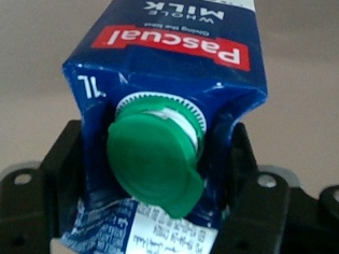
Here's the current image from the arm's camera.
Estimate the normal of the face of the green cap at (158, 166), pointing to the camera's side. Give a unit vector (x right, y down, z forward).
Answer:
x=-0.32, y=0.47, z=-0.83
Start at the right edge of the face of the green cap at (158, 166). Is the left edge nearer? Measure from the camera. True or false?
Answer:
False
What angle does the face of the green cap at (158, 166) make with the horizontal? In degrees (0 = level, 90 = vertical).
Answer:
16 deg
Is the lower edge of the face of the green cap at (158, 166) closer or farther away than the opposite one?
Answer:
Farther away
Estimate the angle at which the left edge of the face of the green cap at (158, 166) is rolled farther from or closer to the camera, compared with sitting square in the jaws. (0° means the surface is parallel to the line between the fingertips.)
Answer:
17 deg farther
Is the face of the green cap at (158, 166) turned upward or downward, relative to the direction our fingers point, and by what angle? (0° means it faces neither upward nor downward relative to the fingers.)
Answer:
7 deg down
